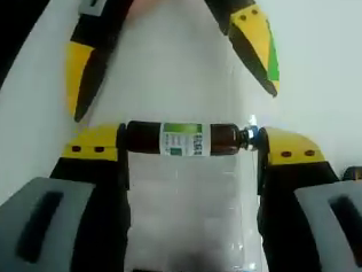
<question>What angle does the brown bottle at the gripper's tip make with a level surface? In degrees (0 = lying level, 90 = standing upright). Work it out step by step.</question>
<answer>Ends: right (250,139); left (124,135)
Axis, left to right (right, down, forward): (1.00, 0.04, 0.03)
Up: (-0.06, -0.24, -0.97)
Result: 5 deg.</answer>
